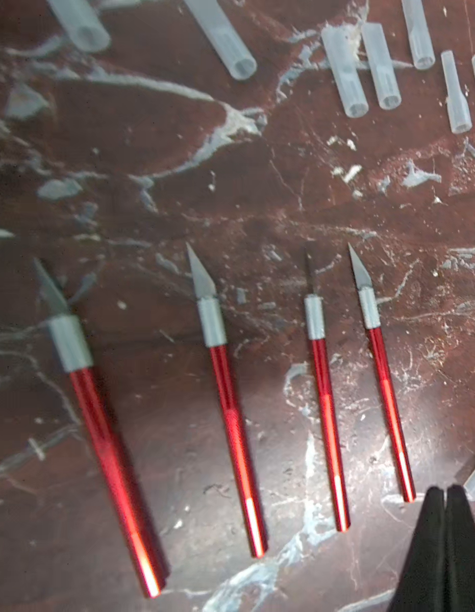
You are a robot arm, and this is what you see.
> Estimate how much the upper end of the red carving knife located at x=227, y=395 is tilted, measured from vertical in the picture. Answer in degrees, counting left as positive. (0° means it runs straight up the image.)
12
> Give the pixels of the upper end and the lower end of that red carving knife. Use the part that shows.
x=195, y=243 and x=261, y=556
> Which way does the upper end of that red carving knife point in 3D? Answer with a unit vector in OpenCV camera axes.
(-0.19, -0.98, 0.05)
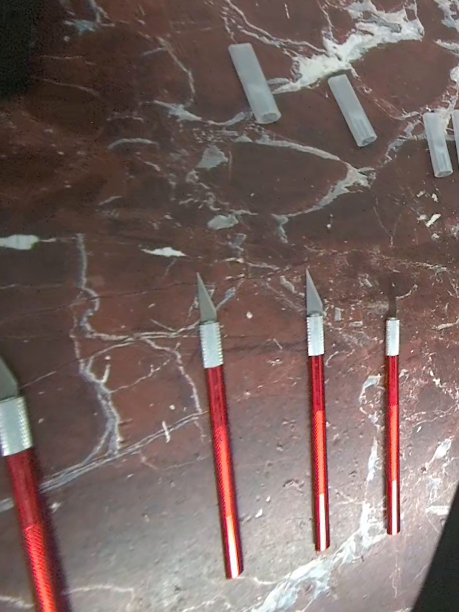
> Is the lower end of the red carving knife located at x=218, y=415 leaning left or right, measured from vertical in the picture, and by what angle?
6 degrees right
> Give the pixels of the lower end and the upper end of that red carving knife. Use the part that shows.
x=235, y=577 and x=204, y=274
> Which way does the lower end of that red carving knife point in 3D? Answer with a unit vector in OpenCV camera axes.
(0.13, 0.99, -0.01)
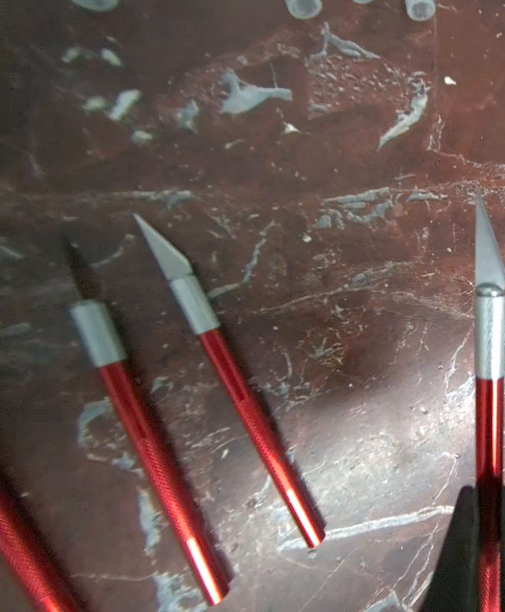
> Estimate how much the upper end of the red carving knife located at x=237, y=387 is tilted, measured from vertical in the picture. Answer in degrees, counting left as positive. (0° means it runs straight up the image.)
27
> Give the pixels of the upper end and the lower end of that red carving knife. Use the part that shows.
x=147, y=212 and x=318, y=544
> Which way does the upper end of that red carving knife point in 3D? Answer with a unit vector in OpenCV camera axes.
(-0.39, -0.92, 0.03)
